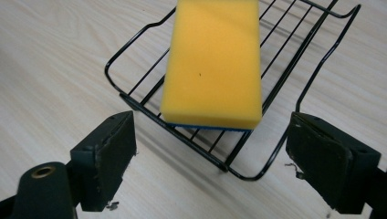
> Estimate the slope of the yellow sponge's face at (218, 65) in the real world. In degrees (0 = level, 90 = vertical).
3 degrees
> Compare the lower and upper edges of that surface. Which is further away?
Upper
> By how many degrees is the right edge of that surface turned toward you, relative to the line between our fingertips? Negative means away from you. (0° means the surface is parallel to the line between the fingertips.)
2
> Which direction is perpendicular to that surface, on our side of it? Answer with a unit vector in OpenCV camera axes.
[-0.02, -0.34, -0.94]
